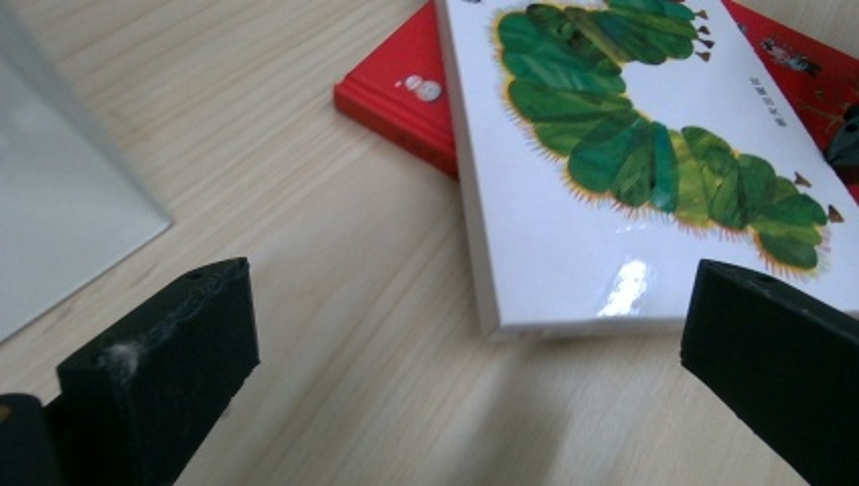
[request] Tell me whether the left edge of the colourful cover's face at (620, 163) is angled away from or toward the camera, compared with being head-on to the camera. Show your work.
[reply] Normal (right, down, forward): (0.14, -0.49, -0.86)
Result: toward the camera
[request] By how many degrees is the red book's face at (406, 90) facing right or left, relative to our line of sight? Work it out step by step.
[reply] Normal (right, down, forward): (0.14, -0.44, -0.89)
Result: right by 8 degrees
